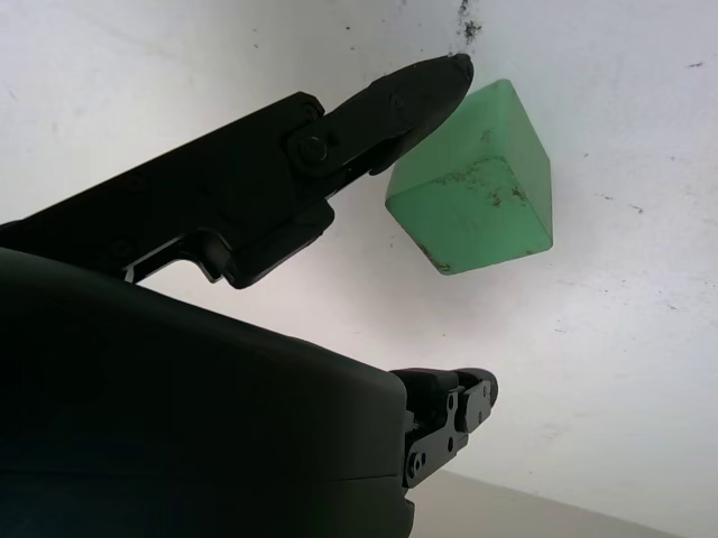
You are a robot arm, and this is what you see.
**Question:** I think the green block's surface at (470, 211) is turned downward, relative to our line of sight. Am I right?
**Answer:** Yes.

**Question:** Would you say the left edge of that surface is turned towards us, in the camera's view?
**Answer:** No.

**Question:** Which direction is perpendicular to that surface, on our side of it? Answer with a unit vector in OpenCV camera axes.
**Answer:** x=-0.26, y=0.77, z=-0.58

